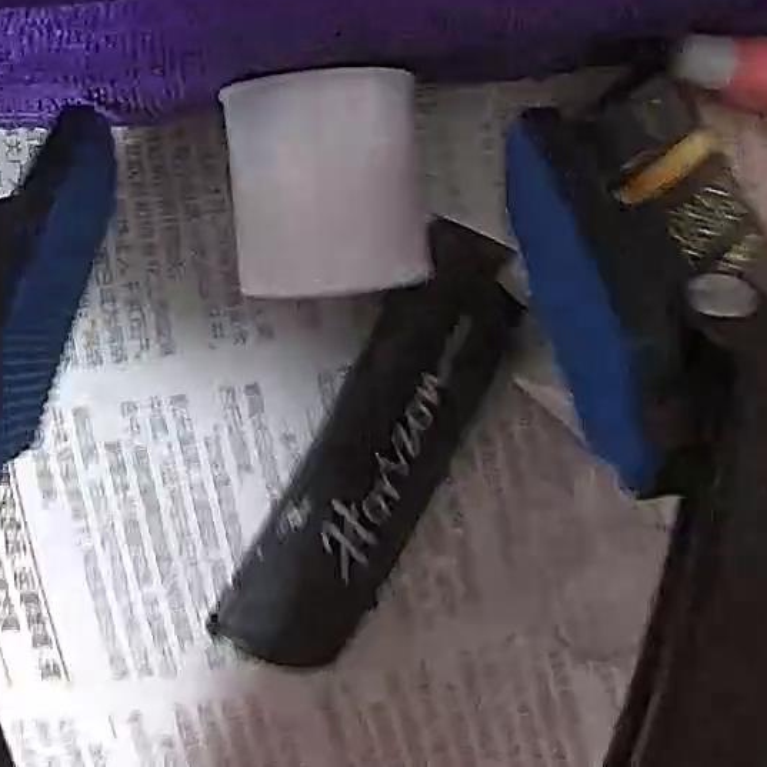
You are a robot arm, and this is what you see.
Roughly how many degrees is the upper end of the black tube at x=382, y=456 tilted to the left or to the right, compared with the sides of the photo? 27° right.
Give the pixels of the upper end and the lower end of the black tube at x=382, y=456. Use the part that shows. x=485, y=235 and x=264, y=666
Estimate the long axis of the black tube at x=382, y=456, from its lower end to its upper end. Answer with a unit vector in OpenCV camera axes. x=0.42, y=-0.91, z=0.04
